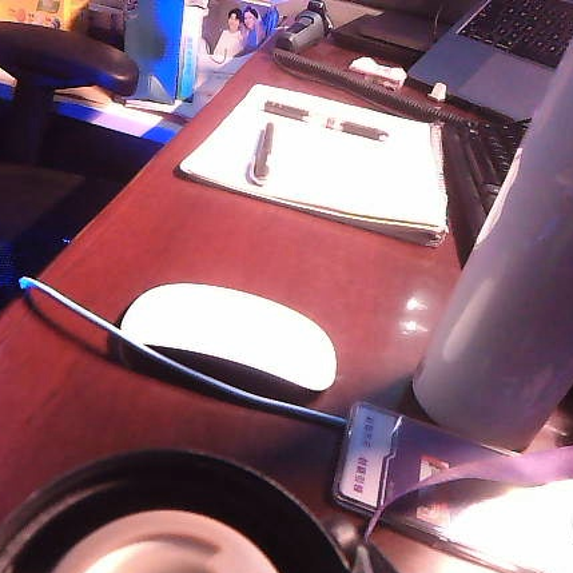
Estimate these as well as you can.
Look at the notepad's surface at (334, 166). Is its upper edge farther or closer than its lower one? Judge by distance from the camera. farther
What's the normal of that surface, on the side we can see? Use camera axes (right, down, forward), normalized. x=0.21, y=-0.82, z=-0.53
